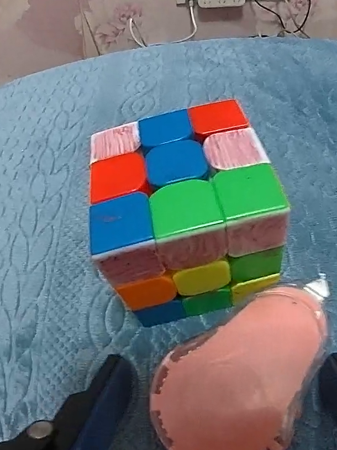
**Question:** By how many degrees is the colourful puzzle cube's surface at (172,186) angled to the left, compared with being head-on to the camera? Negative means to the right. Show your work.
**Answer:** Normal (right, down, forward): (-0.18, -0.58, -0.80)
Result: 13

